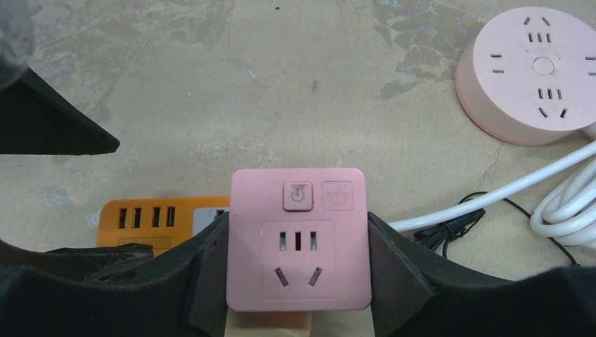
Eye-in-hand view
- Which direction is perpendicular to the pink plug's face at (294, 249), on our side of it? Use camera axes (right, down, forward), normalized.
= x=-0.03, y=-0.23, z=-0.97
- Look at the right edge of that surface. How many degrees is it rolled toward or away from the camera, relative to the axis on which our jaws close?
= Toward the camera by 1 degree.
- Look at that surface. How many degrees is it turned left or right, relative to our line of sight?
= Left by 3 degrees.
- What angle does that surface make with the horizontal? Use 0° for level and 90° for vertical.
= 4 degrees.
